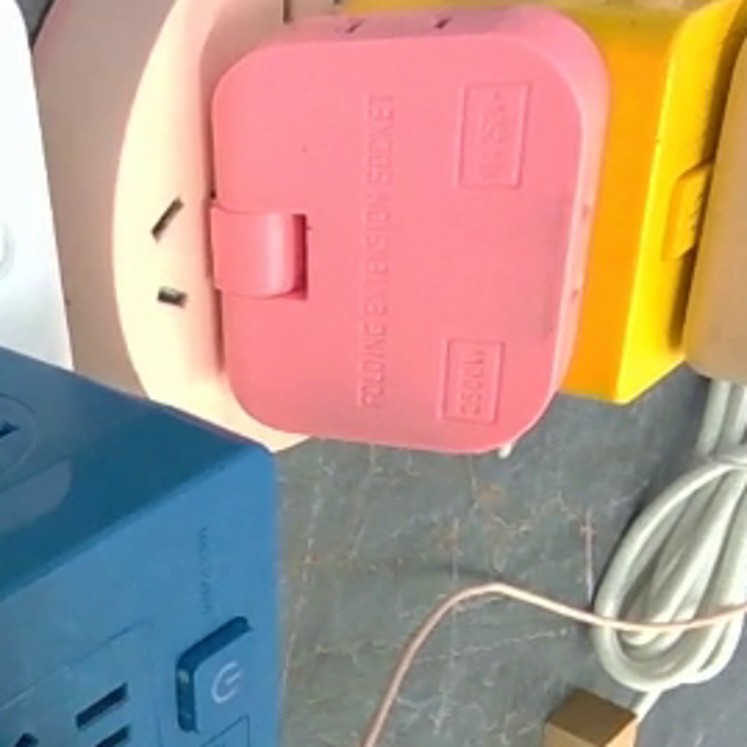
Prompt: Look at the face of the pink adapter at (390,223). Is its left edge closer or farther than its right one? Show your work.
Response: Normal (right, down, forward): x=-0.31, y=0.42, z=-0.85
Result: Farther.

